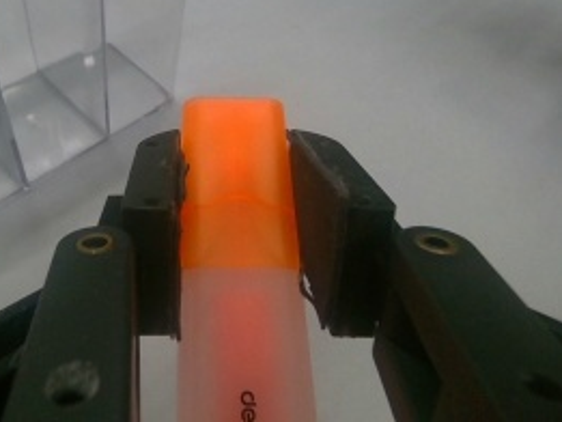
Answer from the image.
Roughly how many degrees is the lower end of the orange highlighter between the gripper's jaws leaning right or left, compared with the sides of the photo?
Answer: right by 3 deg
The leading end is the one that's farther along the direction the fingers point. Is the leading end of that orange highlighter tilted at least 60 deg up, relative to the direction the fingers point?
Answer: no
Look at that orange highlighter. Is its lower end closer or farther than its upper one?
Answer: closer
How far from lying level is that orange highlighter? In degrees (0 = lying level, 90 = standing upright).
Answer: 3 deg
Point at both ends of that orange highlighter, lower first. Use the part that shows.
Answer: (x=249, y=421) and (x=230, y=97)
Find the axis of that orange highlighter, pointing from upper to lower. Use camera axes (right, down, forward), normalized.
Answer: (0.10, 0.87, -0.48)
